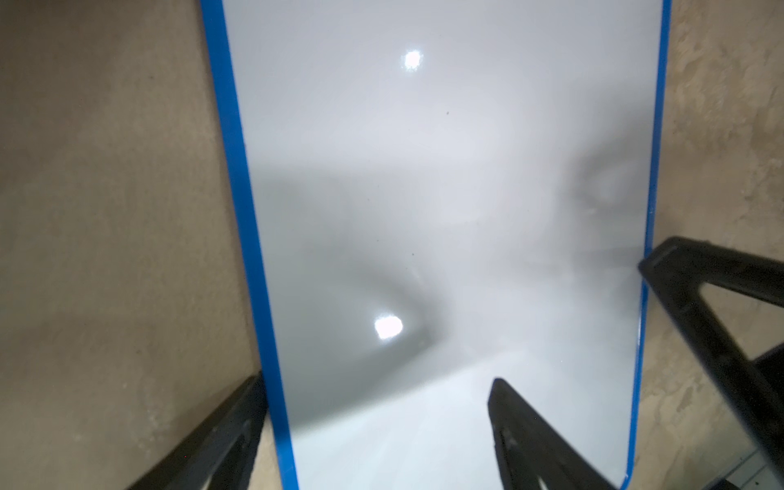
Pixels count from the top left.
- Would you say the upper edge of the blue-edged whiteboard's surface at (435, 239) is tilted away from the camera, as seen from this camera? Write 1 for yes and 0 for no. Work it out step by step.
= Normal (right, down, forward): x=0.38, y=0.20, z=-0.91
Result: 0
